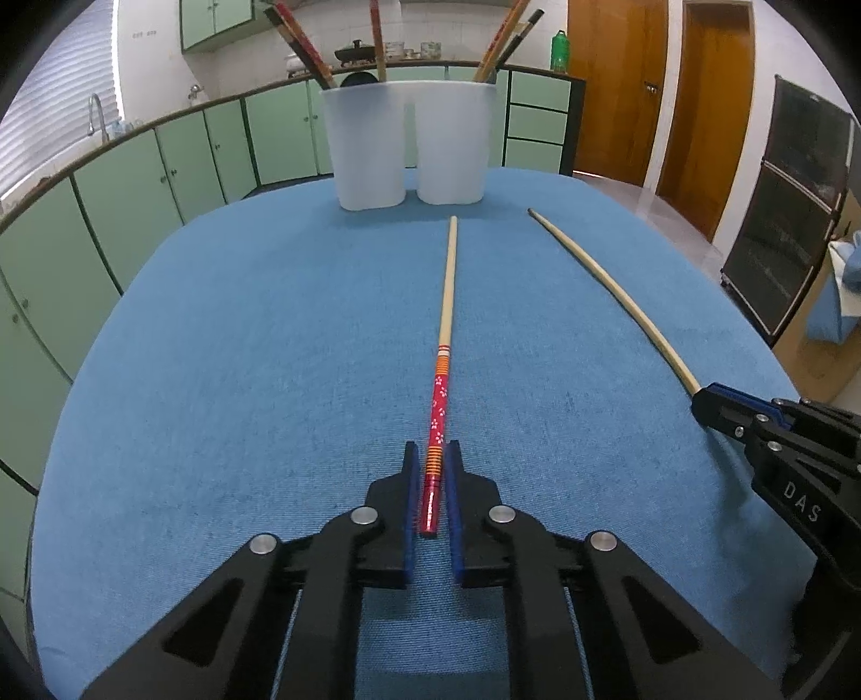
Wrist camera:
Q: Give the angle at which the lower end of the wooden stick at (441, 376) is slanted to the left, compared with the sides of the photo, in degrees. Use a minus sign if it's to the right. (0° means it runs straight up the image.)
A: 5
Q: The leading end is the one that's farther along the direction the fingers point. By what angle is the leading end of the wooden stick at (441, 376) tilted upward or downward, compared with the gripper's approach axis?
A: Up by 35 degrees
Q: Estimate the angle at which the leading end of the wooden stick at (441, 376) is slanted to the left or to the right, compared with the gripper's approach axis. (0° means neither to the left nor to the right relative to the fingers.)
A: Right by 6 degrees
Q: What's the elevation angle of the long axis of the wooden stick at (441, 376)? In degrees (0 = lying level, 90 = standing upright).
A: 0 degrees
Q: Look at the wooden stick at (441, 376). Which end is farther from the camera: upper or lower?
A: Upper
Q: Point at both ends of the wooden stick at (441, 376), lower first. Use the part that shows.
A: (426, 536) and (454, 216)
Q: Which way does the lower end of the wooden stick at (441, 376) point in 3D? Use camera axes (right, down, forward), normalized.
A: x=-0.09, y=0.73, z=-0.67
